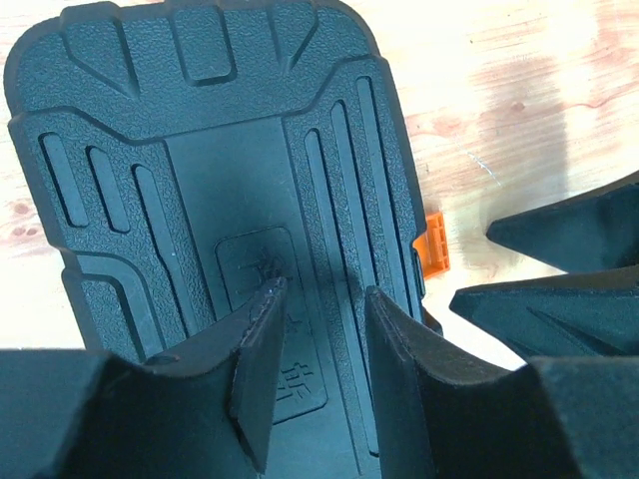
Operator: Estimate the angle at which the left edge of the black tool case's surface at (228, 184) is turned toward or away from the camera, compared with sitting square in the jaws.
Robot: 15 degrees toward
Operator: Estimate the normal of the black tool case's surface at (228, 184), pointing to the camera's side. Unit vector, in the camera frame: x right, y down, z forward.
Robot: x=0.23, y=0.14, z=-0.96
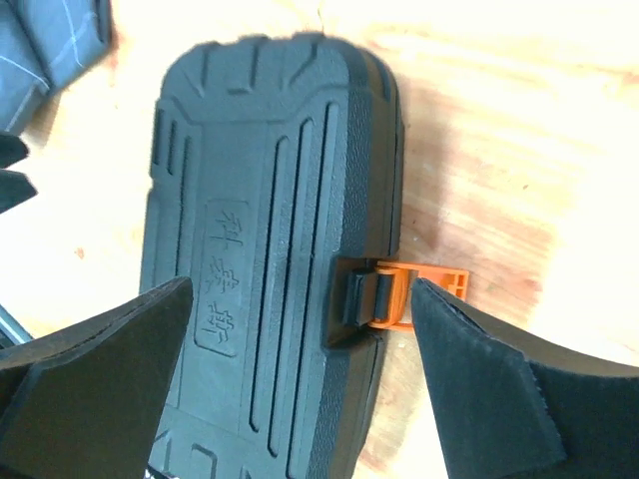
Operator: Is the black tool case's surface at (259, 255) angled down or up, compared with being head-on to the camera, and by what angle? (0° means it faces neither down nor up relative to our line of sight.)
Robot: 3 degrees down
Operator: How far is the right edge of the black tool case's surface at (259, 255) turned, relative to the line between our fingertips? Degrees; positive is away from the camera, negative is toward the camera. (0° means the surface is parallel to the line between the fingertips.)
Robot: -27
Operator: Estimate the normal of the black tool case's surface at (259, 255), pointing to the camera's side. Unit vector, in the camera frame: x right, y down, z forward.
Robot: x=-0.45, y=0.01, z=-0.89
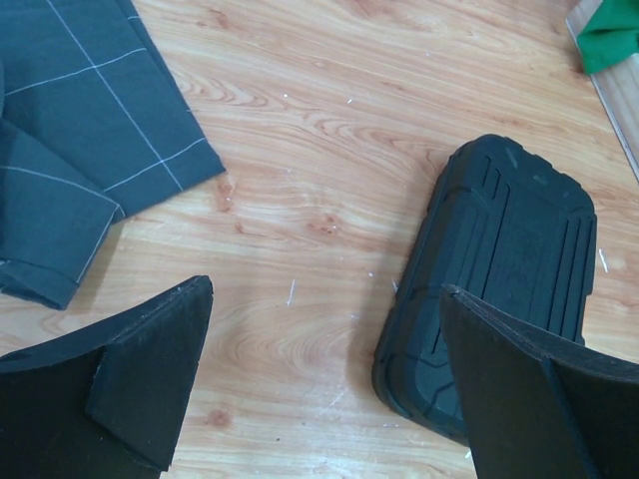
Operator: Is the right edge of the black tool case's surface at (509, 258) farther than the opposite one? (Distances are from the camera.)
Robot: yes
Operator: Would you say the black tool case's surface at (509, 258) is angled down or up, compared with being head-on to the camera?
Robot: up
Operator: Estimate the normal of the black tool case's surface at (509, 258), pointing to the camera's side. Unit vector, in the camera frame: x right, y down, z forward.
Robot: x=0.26, y=-0.30, z=-0.92
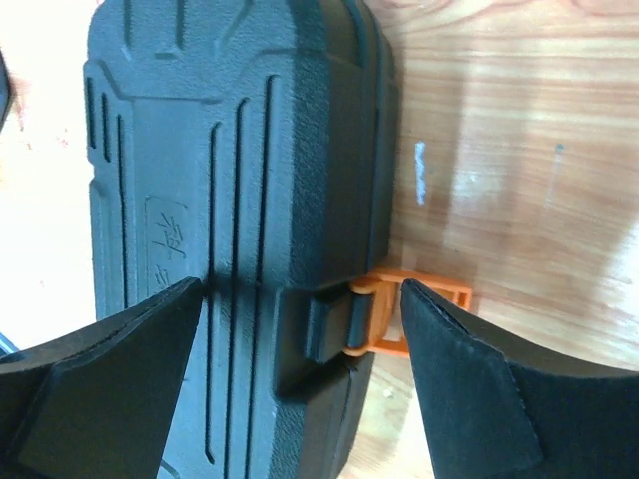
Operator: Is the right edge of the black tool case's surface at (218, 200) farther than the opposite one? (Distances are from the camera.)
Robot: no
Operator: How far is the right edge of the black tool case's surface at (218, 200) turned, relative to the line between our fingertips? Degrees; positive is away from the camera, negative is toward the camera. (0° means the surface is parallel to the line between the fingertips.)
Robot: -33
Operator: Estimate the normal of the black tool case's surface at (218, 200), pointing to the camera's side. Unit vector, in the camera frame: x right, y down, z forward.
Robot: x=-0.54, y=0.15, z=-0.83
